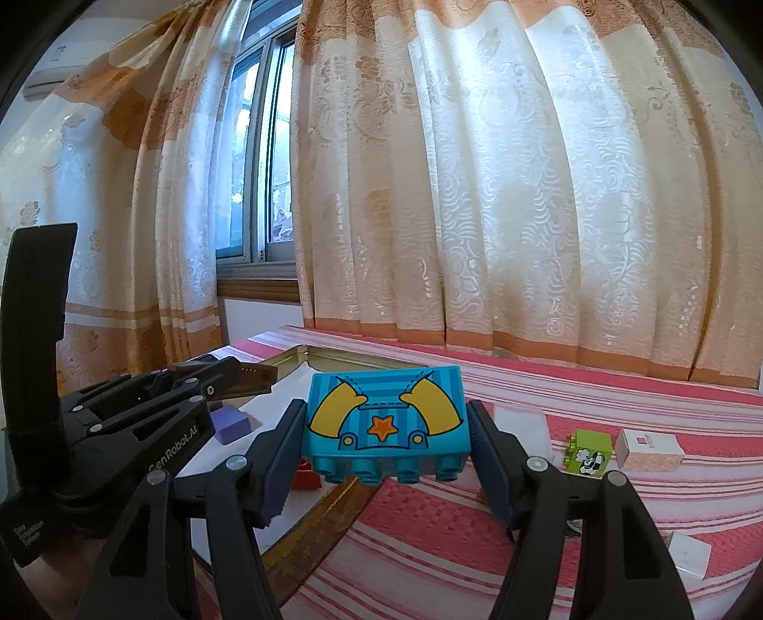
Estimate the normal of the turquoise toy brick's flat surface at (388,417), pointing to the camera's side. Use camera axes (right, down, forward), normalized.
[-0.12, -0.72, -0.68]
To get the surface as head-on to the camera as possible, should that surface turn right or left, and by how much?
Turn it 7° right
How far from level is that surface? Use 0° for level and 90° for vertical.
32°
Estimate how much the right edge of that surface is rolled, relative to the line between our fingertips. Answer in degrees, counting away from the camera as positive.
-7
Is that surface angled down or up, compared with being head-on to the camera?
Up
